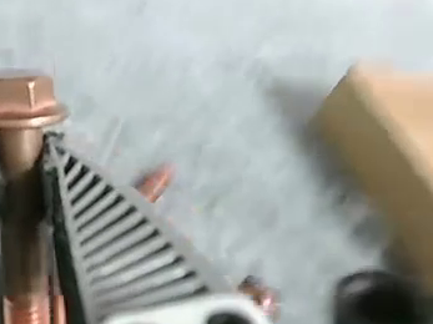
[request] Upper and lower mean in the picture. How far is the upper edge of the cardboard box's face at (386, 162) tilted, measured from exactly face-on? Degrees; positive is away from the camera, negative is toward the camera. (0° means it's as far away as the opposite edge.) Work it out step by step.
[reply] Normal (right, down, forward): (-0.86, -0.05, -0.51)
Result: 3
